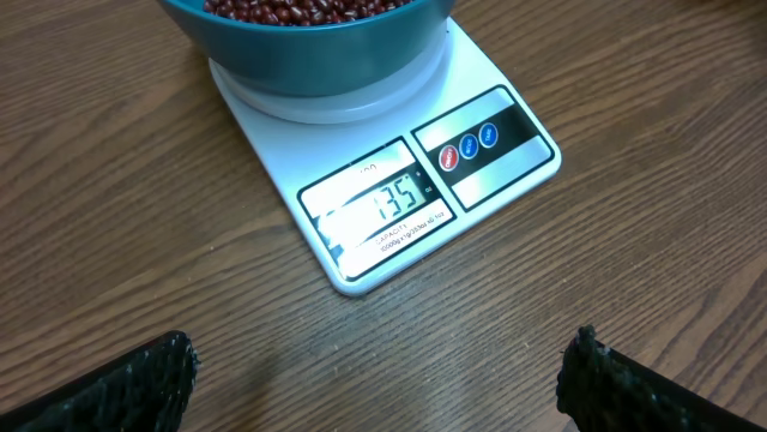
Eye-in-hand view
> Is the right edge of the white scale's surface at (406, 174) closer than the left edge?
no
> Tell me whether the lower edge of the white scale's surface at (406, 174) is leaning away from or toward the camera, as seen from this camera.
toward
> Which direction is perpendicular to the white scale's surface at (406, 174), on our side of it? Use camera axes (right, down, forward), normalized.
x=0.08, y=-0.28, z=-0.96
